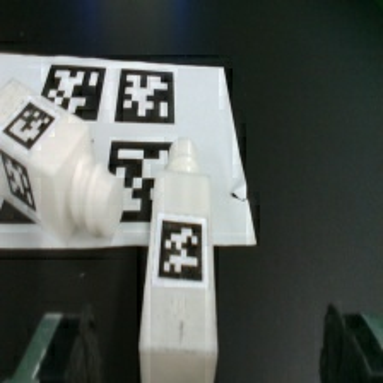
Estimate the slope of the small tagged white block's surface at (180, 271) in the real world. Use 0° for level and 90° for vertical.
1°
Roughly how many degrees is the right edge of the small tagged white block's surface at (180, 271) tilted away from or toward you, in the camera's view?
away by 1°
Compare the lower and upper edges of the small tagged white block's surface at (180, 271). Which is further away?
upper
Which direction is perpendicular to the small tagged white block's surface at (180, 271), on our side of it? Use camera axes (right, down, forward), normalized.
(0.05, -0.73, -0.68)
